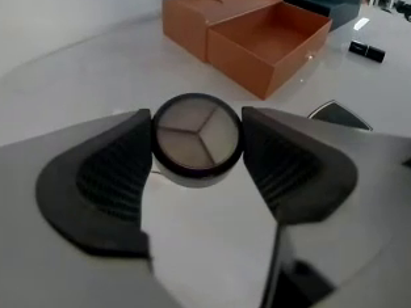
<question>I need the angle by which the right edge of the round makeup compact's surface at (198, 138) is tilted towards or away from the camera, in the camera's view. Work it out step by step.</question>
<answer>Normal (right, down, forward): x=0.05, y=-0.21, z=-0.98
Result: away by 2°</answer>
